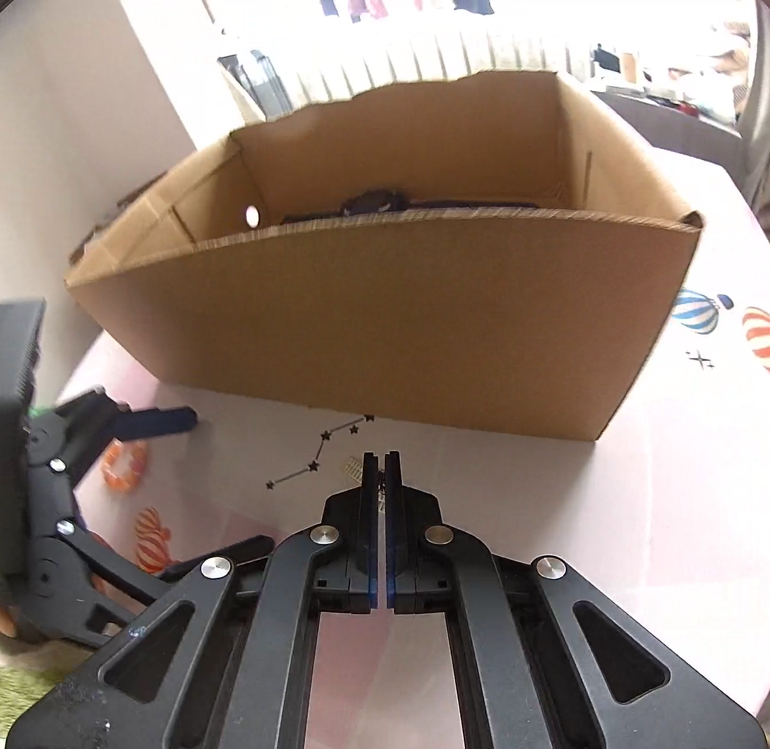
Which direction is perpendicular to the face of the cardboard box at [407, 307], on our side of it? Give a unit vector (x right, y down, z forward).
(-0.25, 0.86, -0.45)
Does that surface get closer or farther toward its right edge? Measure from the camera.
Closer
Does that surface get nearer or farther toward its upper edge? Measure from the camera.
Nearer
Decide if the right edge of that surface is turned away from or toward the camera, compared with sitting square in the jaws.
Toward
